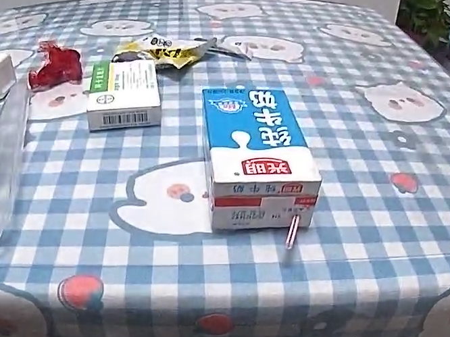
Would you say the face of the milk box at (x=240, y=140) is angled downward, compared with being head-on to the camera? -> No.
